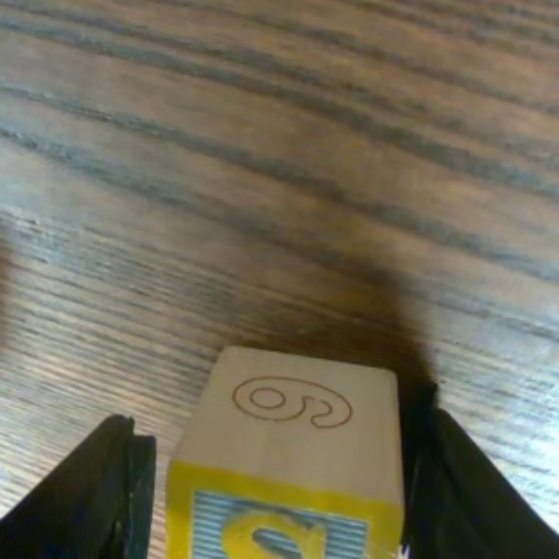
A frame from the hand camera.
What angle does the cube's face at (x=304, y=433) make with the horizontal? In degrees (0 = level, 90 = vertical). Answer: 87°
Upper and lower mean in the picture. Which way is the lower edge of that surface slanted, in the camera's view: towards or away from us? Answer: towards us
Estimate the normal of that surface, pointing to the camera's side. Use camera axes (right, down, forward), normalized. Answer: x=0.08, y=-0.90, z=-0.43
